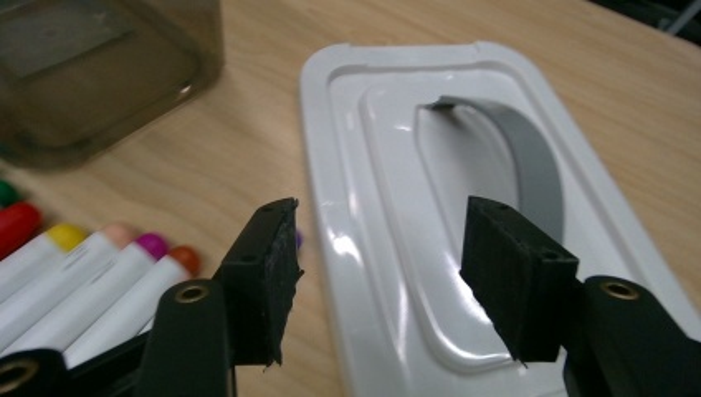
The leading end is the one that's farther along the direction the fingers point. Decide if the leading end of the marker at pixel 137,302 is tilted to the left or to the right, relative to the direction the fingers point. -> Right
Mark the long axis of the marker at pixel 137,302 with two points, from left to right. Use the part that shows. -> 70,367 and 192,250
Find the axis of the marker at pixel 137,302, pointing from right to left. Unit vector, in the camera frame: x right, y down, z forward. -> [-0.57, 0.68, -0.46]
